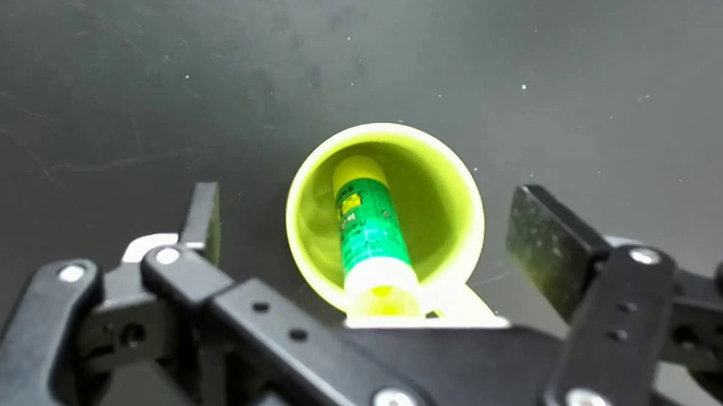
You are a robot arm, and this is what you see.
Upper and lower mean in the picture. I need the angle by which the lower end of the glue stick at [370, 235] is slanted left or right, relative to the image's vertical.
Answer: right by 9 degrees
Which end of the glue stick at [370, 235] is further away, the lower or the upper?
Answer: the upper end
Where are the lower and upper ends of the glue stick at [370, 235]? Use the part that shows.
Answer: [384, 319] and [357, 155]
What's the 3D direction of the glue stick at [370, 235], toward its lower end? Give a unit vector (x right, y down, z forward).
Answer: x=0.08, y=0.56, z=-0.82
